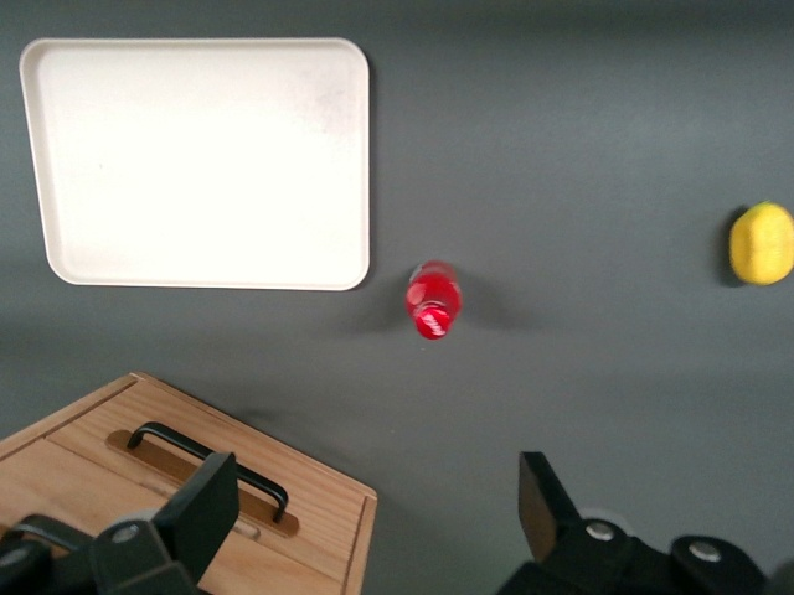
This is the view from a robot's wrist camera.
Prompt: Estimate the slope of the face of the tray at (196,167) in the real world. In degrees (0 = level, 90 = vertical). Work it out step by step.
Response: Normal (right, down, forward): x=-0.04, y=0.20, z=-0.98
Up: x=-0.04, y=0.20, z=-0.98
Result: 0°

